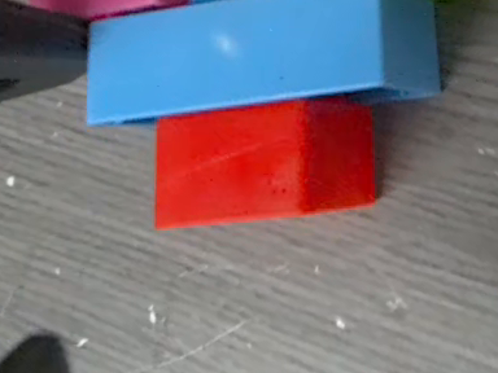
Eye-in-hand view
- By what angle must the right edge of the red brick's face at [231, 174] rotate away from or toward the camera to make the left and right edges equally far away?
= turn it 32 degrees away from the camera
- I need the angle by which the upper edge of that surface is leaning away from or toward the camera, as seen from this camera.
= 4 degrees toward
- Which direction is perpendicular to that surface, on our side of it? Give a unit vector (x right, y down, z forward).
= x=-0.52, y=0.07, z=-0.85
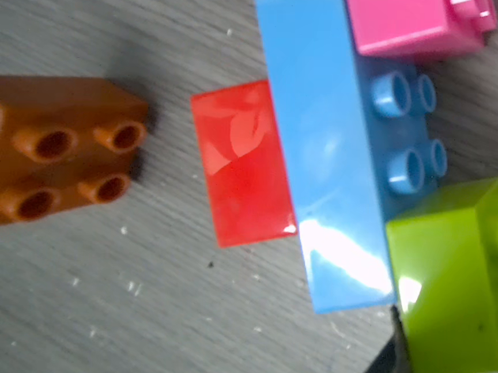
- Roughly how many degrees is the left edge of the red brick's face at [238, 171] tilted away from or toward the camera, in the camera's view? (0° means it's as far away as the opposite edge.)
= 48 degrees away
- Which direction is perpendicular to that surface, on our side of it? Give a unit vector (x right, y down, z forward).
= x=-0.73, y=0.15, z=-0.67
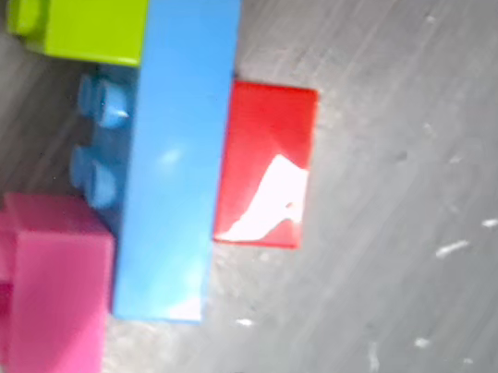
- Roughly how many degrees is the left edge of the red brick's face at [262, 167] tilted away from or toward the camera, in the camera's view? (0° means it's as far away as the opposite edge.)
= 33 degrees toward
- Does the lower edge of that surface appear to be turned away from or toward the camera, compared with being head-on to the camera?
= away
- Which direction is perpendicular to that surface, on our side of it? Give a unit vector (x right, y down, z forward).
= x=0.52, y=0.20, z=-0.83
